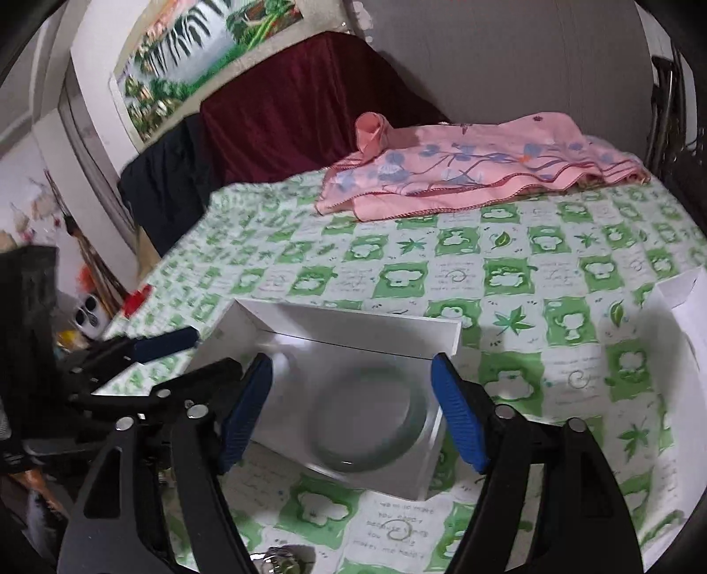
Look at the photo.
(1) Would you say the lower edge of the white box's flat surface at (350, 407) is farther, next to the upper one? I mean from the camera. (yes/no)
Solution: No
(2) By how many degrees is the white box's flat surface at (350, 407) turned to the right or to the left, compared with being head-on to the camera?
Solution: 21° left
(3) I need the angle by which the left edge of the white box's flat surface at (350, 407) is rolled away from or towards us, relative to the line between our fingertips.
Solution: 20° away
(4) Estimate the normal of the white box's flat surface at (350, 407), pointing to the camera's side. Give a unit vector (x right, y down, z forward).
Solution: (-0.33, -0.67, -0.66)
